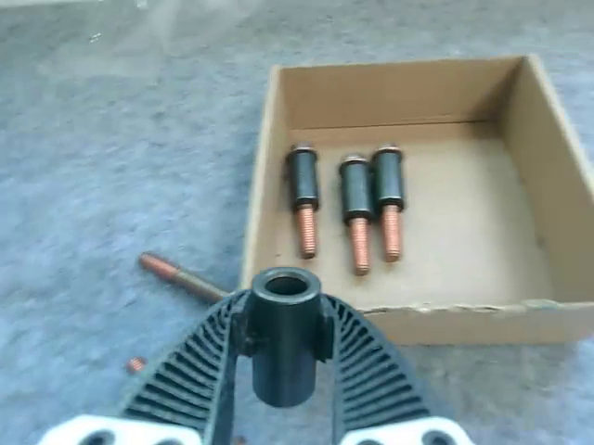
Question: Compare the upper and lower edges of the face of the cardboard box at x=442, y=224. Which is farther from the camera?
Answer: upper

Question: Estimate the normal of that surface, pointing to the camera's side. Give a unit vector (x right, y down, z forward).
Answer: (-0.10, -0.56, -0.82)

